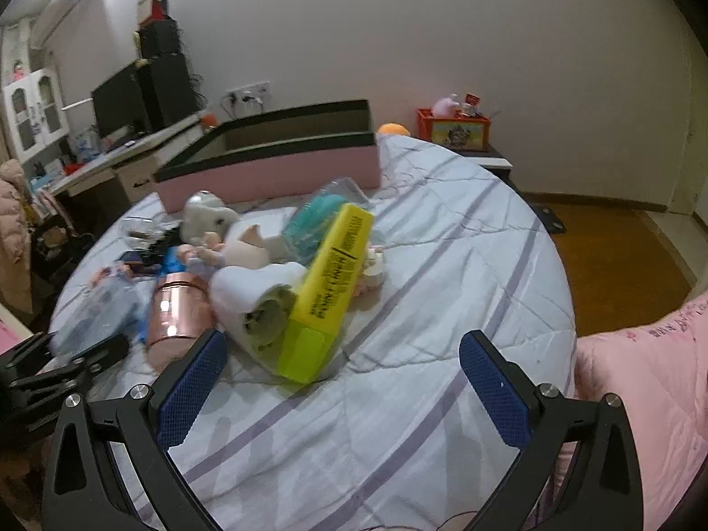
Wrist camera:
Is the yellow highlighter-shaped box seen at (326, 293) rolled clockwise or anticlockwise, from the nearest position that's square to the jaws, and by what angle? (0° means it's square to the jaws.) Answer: 24 degrees clockwise
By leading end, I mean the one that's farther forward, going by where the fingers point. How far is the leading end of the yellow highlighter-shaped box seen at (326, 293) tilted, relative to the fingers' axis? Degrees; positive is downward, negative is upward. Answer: -52
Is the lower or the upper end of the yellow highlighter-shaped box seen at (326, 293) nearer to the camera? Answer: the lower end
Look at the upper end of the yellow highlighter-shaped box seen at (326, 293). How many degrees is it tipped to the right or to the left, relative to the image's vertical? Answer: 21 degrees to the right
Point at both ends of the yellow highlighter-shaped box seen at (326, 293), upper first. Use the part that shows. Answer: (359, 207) and (293, 380)
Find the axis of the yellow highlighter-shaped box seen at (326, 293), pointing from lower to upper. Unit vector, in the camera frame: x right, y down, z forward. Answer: x=0.32, y=-0.88, z=0.35
